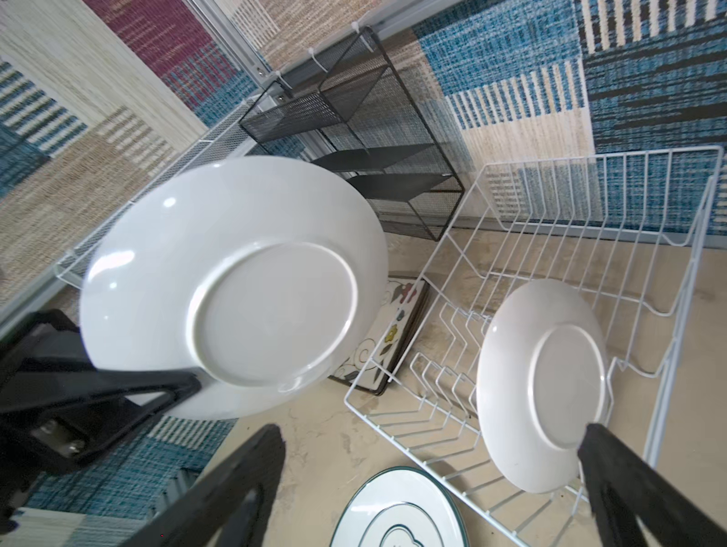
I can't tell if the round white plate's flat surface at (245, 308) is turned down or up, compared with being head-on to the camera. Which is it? Down
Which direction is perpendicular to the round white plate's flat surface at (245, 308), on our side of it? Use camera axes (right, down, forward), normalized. [0.31, 0.38, -0.87]
